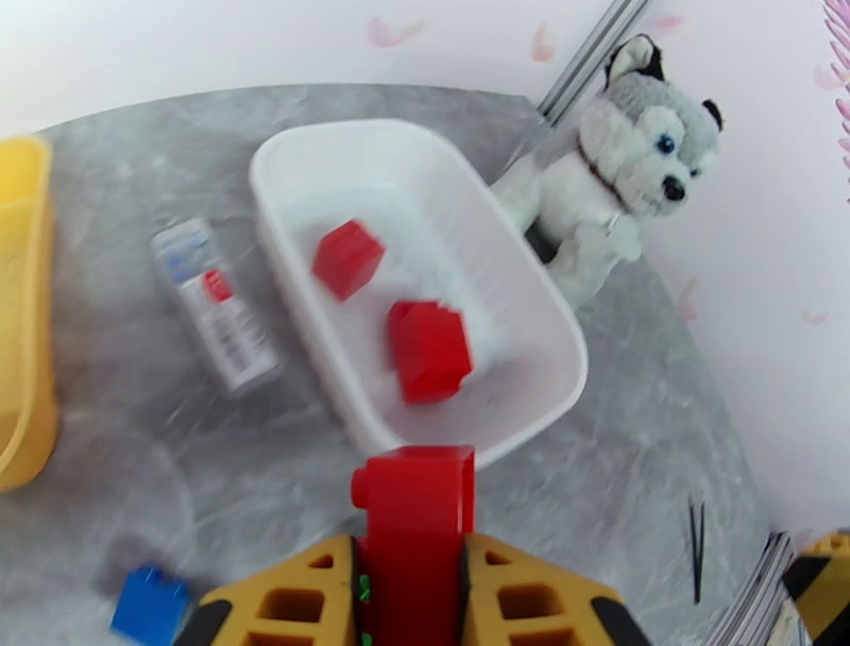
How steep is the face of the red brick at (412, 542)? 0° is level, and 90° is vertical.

32°

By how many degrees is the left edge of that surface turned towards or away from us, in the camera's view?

8° away

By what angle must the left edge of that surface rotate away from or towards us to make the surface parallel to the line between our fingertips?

turn it 8° towards us

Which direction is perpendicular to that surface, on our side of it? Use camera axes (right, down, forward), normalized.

(-0.10, -0.25, -0.96)

